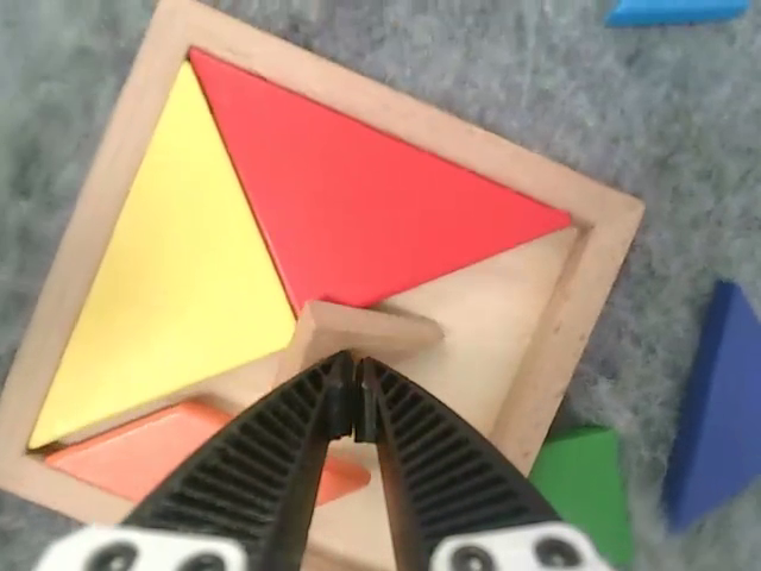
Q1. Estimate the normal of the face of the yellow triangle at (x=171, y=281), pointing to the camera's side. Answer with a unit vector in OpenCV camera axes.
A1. x=0.03, y=0.08, z=-1.00

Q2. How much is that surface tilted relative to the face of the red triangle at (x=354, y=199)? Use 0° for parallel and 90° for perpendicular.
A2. 2°

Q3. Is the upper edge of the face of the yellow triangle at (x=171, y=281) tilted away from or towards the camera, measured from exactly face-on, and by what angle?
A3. 4° towards the camera

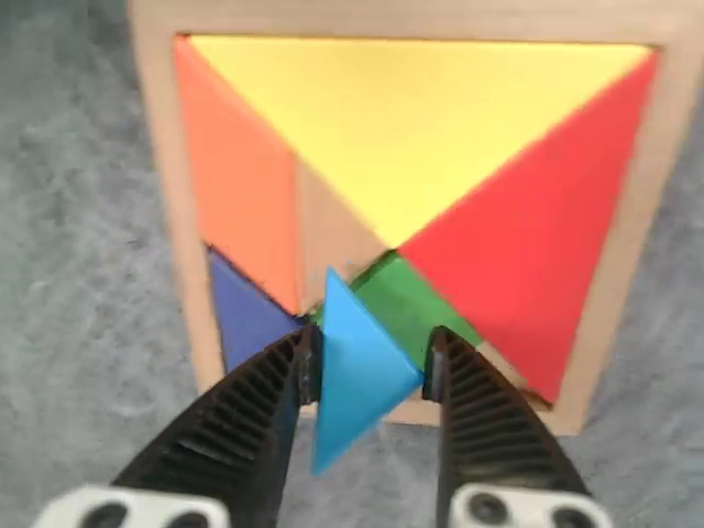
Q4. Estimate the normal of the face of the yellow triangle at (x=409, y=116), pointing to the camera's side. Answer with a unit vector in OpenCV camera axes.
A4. x=-0.07, y=0.47, z=-0.88

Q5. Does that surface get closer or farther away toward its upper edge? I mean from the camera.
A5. Closer

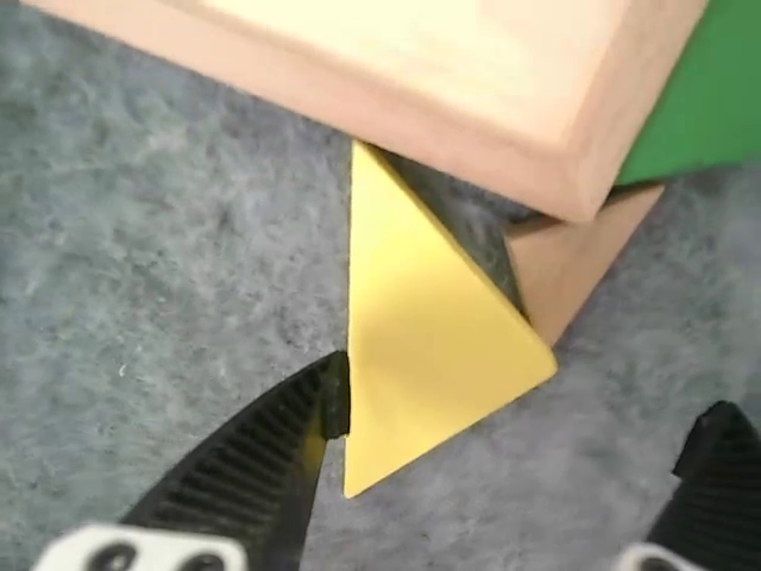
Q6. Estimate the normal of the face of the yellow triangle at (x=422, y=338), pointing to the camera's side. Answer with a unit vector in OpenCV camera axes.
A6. x=-0.13, y=0.38, z=-0.92

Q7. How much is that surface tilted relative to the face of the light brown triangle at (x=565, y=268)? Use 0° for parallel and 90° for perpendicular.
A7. 13°

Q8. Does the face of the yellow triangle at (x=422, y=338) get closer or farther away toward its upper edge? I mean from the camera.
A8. Closer

